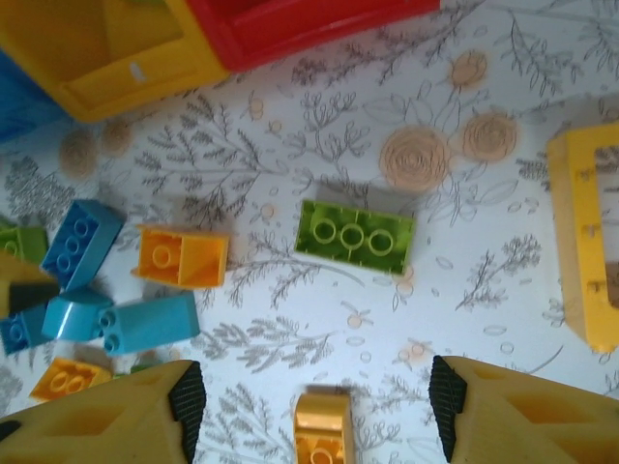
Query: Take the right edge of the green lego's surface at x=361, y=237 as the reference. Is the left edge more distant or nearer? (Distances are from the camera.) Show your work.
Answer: Normal (right, down, forward): x=-0.36, y=0.03, z=-0.93
Result: More distant.
